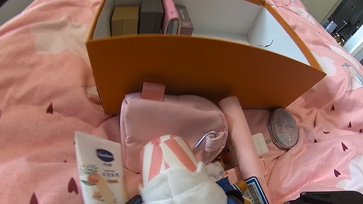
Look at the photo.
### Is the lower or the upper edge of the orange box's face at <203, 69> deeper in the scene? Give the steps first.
Normal (right, down, forward): x=0.16, y=0.82, z=-0.54
Result: lower

